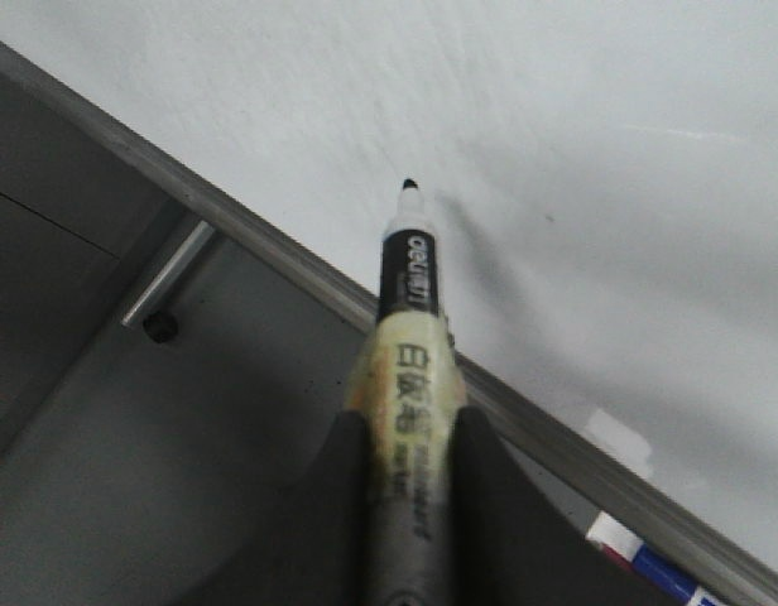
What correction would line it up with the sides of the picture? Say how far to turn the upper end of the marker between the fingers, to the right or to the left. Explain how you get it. Ends: upper 411,179; lower 411,605
Result: 0 degrees
